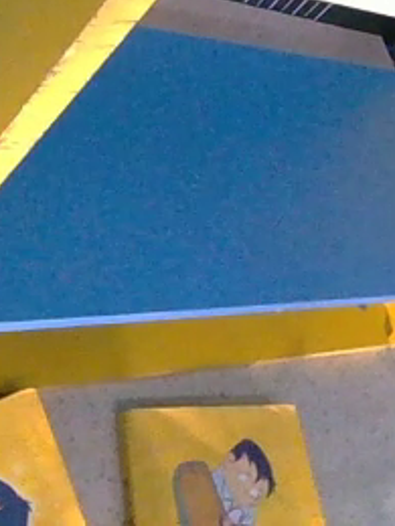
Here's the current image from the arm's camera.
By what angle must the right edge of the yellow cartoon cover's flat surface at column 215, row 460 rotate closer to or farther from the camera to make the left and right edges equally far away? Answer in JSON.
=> {"turn": "closer", "degrees": 32}
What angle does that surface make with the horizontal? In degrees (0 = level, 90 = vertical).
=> 4 deg
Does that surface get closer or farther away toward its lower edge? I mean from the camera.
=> closer
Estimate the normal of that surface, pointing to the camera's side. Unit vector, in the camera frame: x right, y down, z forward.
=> x=0.49, y=-0.41, z=-0.77
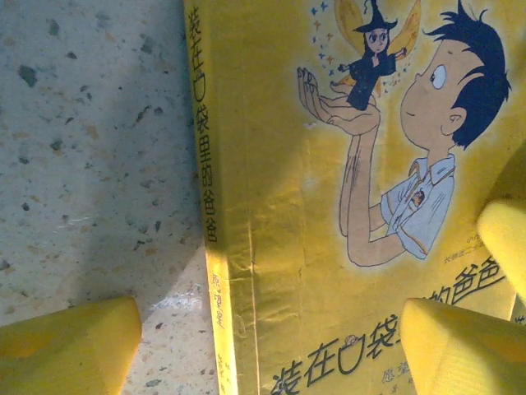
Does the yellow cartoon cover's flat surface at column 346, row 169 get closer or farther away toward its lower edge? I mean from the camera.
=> farther away
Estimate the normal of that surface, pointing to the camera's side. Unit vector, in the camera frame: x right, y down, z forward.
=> x=0.42, y=0.23, z=-0.88
